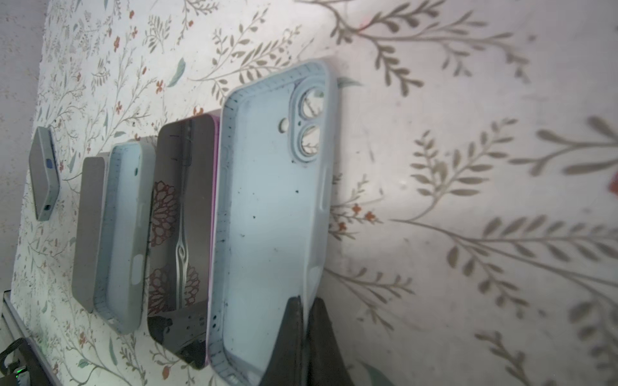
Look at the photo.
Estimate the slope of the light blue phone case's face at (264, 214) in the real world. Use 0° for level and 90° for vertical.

0 deg

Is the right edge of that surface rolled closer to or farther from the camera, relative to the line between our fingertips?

closer to the camera

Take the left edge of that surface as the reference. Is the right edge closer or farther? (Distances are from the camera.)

closer

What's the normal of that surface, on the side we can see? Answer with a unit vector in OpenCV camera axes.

[-0.49, -0.05, -0.87]

